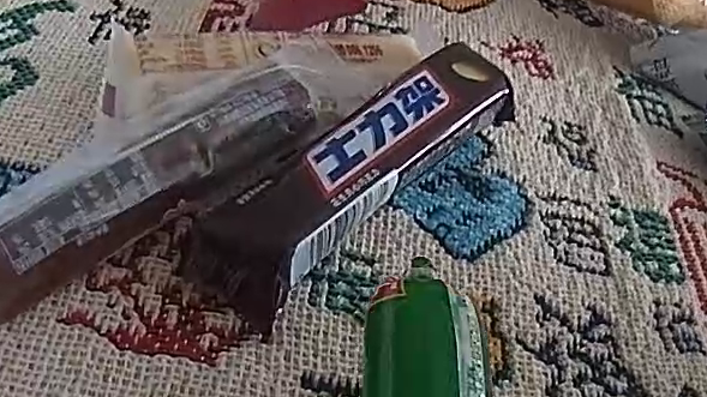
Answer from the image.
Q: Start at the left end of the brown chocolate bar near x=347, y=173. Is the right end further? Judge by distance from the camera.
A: yep
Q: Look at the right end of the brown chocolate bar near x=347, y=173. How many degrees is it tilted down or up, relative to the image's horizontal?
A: up by 39 degrees
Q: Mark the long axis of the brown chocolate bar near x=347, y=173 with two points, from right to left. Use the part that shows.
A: x=493, y=60 and x=205, y=292
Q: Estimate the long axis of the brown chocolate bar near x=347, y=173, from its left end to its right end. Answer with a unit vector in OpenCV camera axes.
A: [0.66, -0.55, 0.51]
